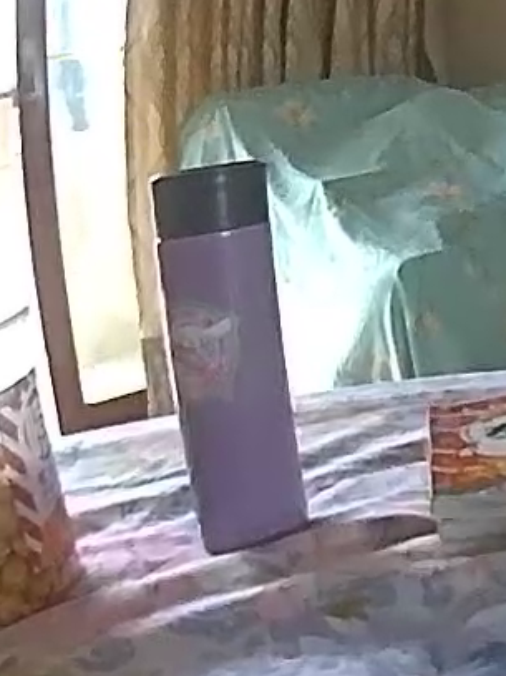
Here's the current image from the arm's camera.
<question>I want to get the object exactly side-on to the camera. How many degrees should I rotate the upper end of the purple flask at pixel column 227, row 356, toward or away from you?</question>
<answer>turn it away from me by 9 degrees</answer>
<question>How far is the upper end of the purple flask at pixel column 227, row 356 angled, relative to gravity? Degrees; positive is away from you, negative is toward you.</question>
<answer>3</answer>
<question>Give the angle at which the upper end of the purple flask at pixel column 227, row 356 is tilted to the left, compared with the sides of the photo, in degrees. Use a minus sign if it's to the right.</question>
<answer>9</answer>
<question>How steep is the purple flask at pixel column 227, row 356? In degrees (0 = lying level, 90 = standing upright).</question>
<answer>87 degrees</answer>
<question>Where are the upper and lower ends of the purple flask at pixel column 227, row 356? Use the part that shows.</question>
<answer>column 203, row 166 and column 262, row 545</answer>
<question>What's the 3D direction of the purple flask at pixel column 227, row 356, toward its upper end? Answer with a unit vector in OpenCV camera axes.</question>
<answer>(-0.16, -0.98, -0.14)</answer>
